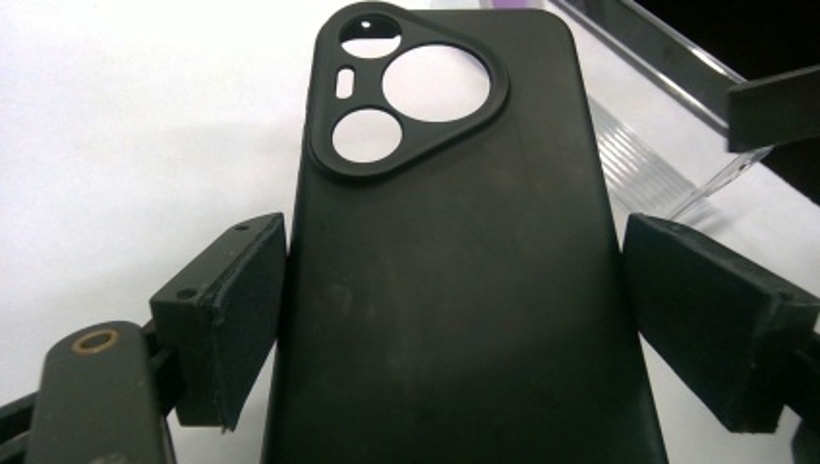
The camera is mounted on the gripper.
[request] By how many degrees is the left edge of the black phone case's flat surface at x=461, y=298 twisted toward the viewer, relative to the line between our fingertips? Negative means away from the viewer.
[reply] -2
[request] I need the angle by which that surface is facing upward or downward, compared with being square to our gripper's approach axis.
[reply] up by 39 deg
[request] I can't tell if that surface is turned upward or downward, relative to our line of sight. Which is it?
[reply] up
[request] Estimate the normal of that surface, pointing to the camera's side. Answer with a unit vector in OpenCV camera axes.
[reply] [-0.04, -0.36, -0.93]
